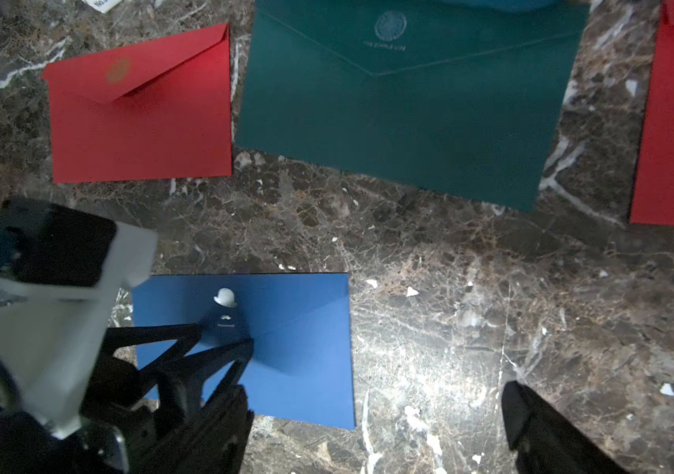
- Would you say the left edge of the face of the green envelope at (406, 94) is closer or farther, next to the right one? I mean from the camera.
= Farther.
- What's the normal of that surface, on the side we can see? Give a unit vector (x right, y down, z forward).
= x=-0.40, y=0.06, z=-0.92
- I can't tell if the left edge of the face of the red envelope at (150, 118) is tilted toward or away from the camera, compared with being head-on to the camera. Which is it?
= Away.
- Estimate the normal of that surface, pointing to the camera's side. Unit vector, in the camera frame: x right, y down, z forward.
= x=-0.40, y=0.05, z=-0.92
